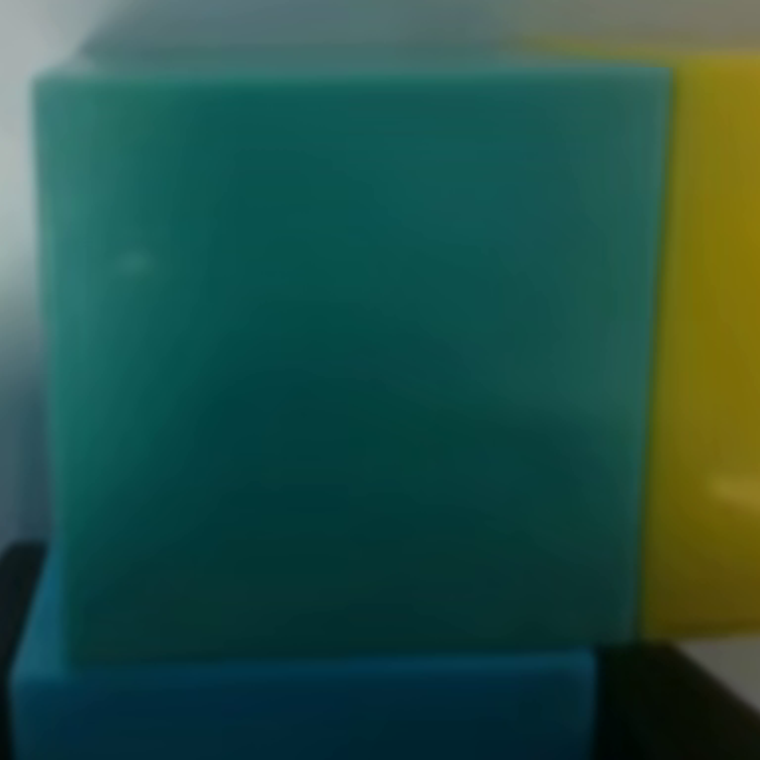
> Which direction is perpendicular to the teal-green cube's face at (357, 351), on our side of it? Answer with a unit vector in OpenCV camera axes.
x=0.21, y=0.33, z=-0.92
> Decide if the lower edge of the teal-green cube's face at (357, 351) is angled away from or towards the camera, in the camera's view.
away
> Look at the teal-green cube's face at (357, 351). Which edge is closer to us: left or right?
left
